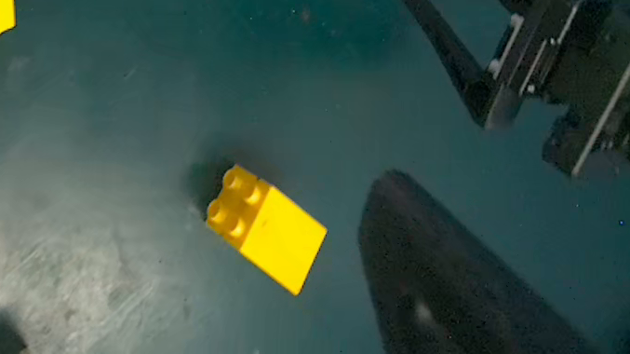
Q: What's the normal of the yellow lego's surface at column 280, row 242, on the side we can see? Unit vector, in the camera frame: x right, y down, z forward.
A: (0.63, 0.26, -0.73)
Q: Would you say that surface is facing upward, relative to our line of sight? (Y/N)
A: N
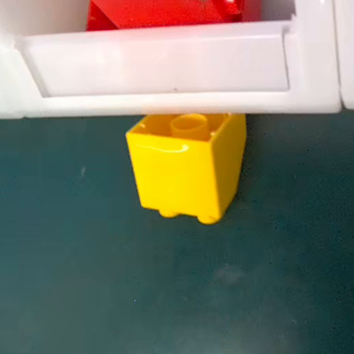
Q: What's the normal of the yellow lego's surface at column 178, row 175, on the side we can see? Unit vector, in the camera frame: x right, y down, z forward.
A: (-0.34, 0.44, -0.83)
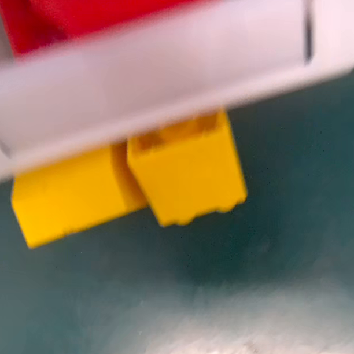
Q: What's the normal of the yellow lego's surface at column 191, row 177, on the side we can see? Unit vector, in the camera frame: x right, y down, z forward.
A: (0.06, 0.59, -0.81)
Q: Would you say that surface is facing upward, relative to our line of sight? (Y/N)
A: N
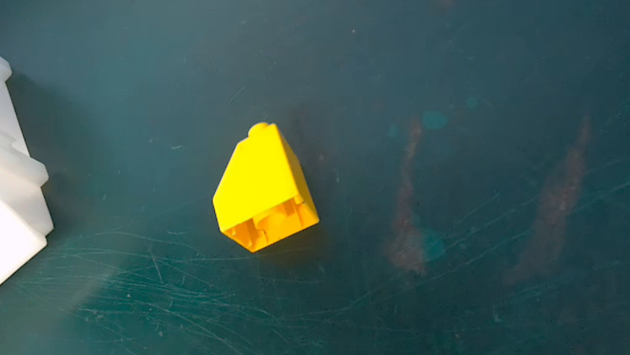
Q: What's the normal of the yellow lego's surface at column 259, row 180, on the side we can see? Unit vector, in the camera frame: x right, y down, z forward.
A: (-0.24, -0.36, -0.90)
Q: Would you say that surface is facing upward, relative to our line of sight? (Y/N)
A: Y
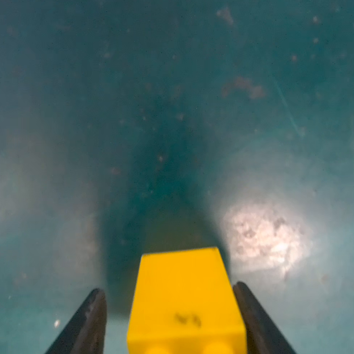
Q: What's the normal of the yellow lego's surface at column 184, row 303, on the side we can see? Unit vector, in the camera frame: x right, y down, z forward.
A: (-0.09, -0.93, -0.34)
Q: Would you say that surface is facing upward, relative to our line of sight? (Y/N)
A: Y
